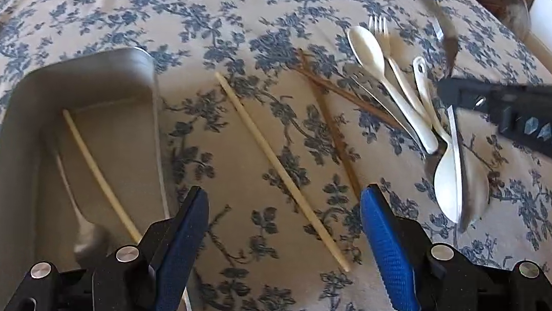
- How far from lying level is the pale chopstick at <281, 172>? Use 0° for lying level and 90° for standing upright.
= 0°
